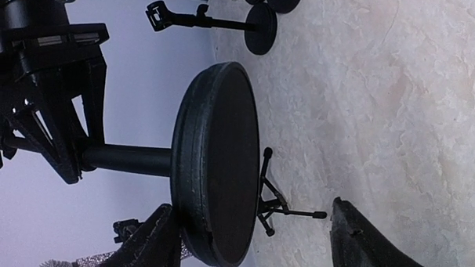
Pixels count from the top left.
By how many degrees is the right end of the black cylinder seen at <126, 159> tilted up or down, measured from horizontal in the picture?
5 deg down
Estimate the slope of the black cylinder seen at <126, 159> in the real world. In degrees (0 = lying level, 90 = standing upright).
40 deg
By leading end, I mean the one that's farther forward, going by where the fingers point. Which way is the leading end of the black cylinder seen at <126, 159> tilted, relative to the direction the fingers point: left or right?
left
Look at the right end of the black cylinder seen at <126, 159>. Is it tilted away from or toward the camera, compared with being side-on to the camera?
toward the camera
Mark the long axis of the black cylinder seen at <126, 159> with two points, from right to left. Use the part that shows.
<170, 161> and <82, 154>
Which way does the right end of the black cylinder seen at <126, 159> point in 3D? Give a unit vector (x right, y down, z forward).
(0.91, -0.04, -0.41)
